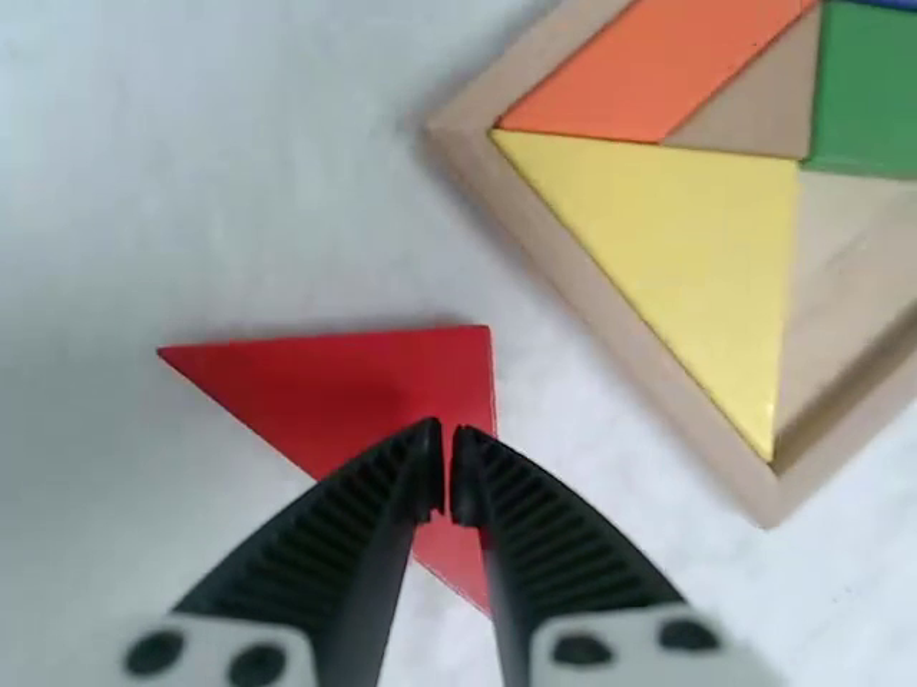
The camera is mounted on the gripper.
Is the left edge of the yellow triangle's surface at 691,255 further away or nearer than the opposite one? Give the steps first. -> Normal (right, down, forward): [0.12, 0.10, -0.99]
Result: nearer
